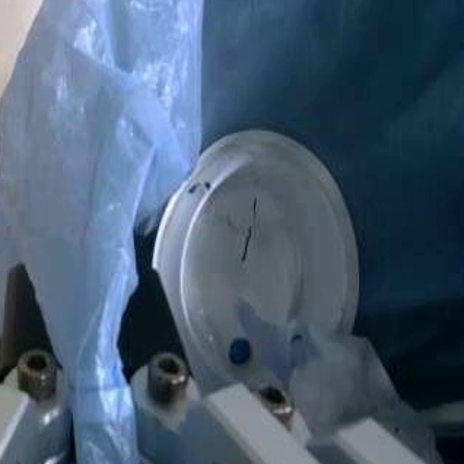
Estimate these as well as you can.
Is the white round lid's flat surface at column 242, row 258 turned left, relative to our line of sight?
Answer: no
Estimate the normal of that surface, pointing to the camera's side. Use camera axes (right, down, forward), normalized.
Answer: (0.52, -0.02, -0.85)
